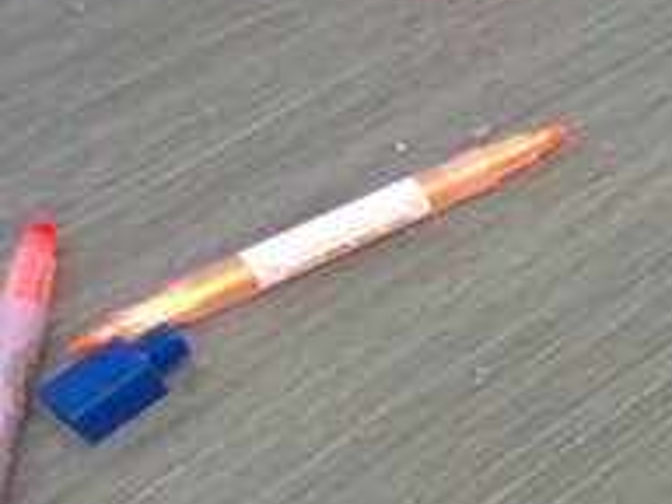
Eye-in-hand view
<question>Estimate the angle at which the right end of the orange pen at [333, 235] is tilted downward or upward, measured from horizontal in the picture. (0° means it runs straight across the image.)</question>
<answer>24° up</answer>
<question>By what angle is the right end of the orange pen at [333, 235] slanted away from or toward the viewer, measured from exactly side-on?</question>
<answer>10° away</answer>
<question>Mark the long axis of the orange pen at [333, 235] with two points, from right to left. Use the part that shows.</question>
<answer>[567, 131] and [76, 349]</answer>
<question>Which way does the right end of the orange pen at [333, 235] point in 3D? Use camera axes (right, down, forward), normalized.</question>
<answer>(0.86, -0.48, 0.17)</answer>
